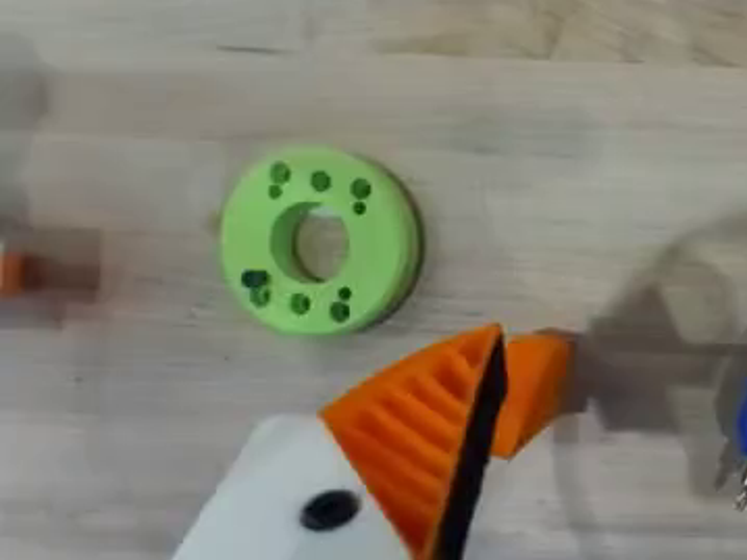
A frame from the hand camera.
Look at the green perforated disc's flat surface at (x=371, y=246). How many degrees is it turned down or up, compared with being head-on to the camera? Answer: up by 3 deg
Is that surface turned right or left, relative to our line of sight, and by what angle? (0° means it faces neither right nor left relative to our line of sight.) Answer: left by 23 deg
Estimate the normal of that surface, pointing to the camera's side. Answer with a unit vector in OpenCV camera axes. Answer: (-0.39, 0.00, -0.92)
